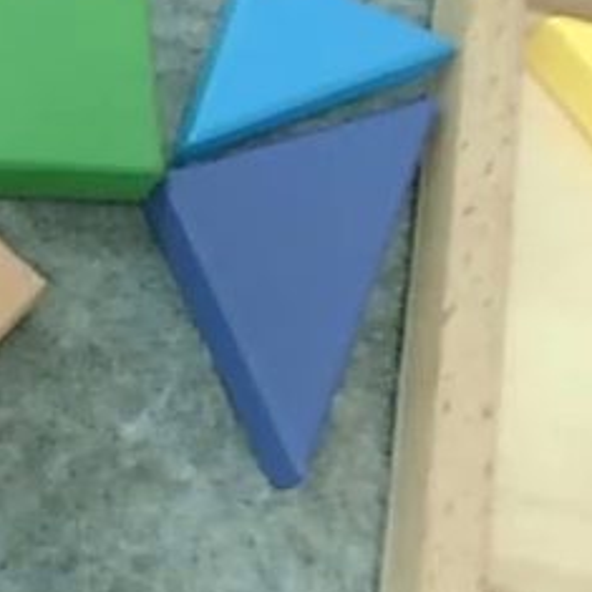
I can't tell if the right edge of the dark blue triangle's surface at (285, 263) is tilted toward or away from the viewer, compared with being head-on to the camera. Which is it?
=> away
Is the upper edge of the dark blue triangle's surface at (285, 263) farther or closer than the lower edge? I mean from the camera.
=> farther
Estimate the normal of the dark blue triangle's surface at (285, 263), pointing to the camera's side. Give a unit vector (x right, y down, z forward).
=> (0.46, -0.38, -0.80)
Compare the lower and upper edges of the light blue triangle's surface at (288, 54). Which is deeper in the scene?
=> upper
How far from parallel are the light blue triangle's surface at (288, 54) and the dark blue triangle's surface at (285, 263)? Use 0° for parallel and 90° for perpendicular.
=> 2°
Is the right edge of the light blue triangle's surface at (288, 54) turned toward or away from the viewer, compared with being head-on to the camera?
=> away
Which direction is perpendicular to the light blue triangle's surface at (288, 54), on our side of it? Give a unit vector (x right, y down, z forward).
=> (0.46, -0.35, -0.81)
